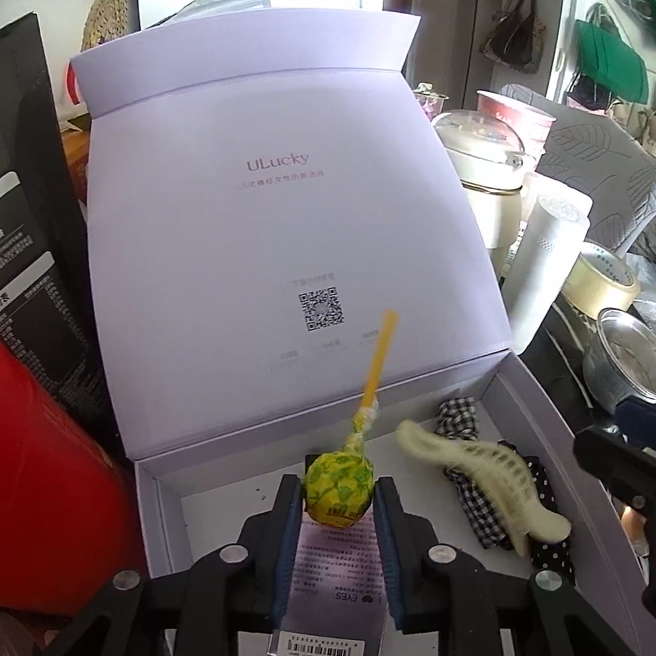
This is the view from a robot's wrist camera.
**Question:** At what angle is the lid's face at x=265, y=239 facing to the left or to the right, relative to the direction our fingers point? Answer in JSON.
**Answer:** {"direction": "right", "degrees": 12}

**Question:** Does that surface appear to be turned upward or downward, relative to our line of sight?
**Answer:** up

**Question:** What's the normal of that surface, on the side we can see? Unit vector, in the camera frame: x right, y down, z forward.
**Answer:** x=0.19, y=-0.18, z=-0.96

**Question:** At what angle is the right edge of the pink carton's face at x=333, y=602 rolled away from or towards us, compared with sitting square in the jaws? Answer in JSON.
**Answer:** {"direction": "none", "degrees": 0}

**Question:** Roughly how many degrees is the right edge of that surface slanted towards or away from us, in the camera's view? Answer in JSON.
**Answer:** {"direction": "away", "degrees": 1}

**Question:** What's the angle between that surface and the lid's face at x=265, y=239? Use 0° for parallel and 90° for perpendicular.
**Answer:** 34°

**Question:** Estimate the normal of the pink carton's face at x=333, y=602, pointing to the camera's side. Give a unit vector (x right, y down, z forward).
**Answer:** x=0.01, y=-0.69, z=-0.73

